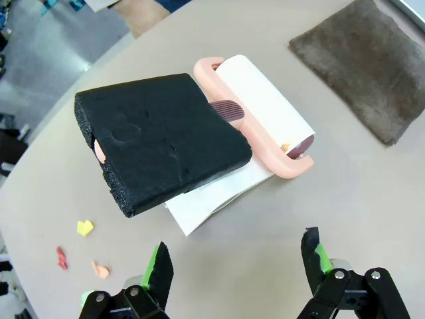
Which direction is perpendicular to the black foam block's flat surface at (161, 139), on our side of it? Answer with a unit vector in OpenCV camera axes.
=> (0.38, -0.54, -0.75)
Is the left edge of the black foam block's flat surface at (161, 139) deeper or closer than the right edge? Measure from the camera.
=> Closer
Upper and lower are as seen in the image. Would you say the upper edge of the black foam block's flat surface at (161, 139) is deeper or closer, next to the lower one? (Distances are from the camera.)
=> Deeper
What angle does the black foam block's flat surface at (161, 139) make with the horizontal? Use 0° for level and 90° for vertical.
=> 41°
